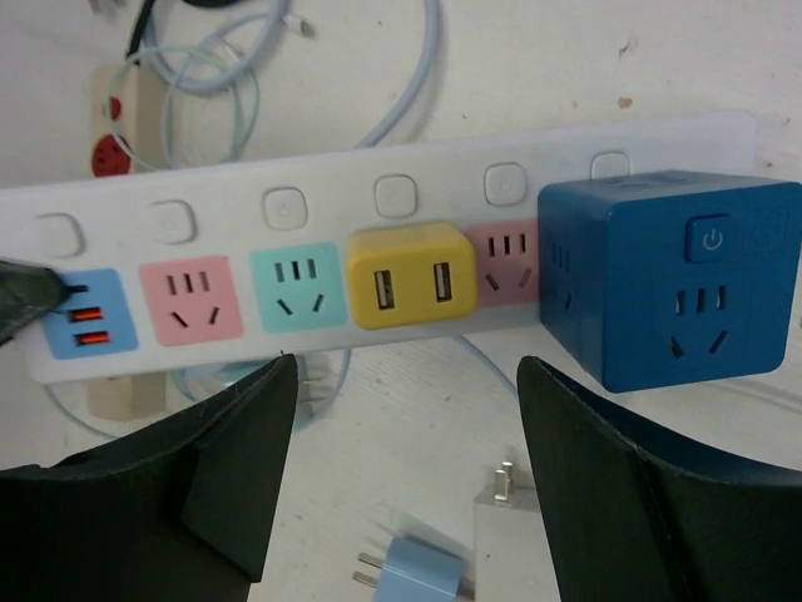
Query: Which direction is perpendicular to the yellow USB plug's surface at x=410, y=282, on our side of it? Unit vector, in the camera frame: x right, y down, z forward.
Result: x=0.01, y=0.27, z=-0.96
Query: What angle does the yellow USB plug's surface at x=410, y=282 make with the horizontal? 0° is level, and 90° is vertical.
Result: 27 deg.
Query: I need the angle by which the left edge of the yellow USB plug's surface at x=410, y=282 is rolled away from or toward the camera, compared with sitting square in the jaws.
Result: 2 deg toward.
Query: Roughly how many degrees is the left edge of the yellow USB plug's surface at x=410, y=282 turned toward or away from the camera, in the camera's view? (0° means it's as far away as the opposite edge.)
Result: 2 deg toward.
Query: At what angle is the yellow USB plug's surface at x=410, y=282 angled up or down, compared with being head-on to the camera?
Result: 14 deg down.
